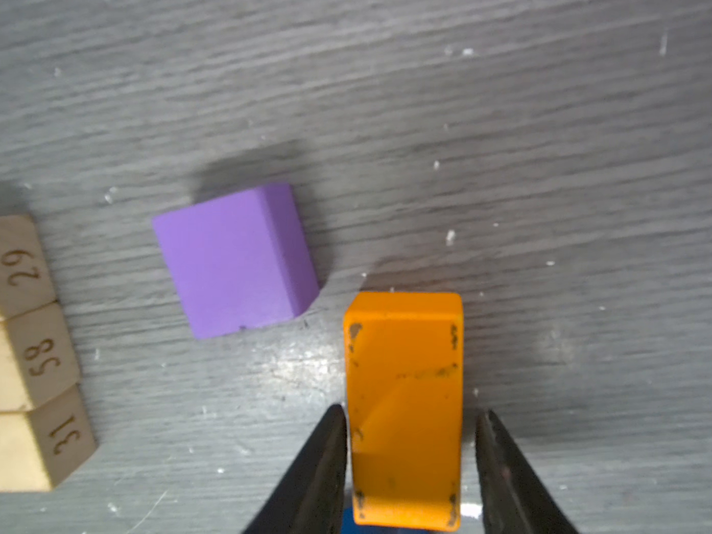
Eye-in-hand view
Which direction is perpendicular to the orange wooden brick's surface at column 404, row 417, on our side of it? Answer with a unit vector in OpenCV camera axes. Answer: [-0.22, 0.26, -0.94]
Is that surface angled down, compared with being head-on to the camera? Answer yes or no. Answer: Yes
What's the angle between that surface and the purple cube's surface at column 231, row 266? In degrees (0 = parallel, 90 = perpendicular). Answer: 2 deg
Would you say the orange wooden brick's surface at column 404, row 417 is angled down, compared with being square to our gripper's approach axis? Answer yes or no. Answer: No
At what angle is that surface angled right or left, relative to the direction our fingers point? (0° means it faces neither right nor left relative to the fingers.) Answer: Left by 4 deg
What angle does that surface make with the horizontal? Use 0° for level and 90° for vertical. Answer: 3 deg
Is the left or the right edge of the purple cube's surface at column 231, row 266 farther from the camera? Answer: The left edge
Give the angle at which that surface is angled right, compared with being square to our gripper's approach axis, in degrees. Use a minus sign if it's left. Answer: -6
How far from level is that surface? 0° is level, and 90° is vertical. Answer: 1 deg
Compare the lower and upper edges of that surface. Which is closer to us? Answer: The upper edge
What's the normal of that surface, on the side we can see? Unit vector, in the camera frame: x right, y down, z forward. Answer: [-0.25, 0.29, -0.93]
